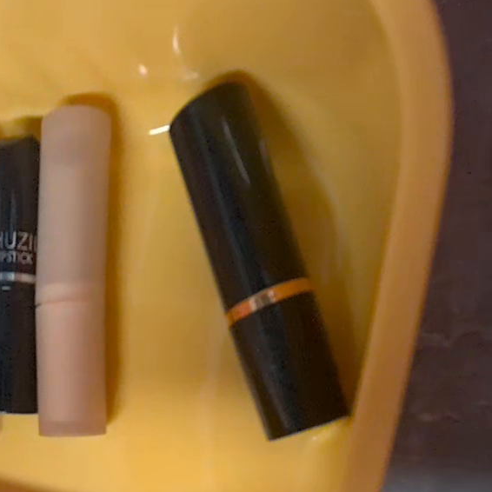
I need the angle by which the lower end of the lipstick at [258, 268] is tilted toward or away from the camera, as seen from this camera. 13° toward the camera
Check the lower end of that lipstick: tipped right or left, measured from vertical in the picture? Right
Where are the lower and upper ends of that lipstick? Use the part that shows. [308, 429] and [202, 93]
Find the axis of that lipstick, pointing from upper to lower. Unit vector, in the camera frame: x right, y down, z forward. [0.36, 0.90, -0.24]
